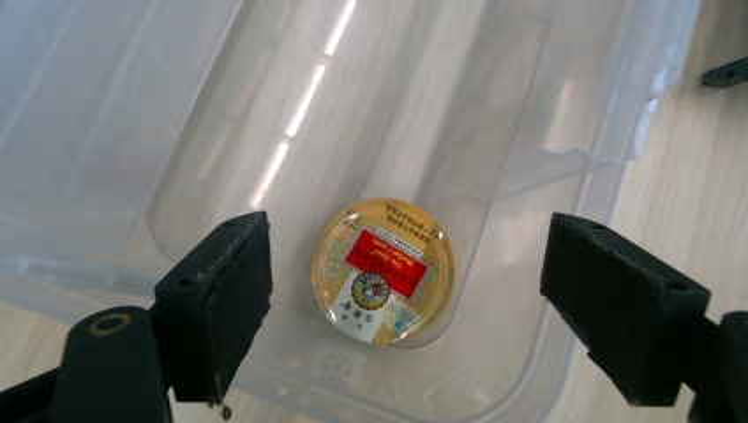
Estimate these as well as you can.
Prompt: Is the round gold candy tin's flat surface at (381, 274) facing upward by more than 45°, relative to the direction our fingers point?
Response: No

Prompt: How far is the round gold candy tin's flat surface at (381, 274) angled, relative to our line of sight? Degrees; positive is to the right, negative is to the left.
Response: 4

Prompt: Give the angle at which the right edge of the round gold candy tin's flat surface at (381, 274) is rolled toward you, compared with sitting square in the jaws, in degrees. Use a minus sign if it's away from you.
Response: -3

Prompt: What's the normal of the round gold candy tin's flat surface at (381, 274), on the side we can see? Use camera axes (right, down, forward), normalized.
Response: (0.05, -0.11, -0.99)

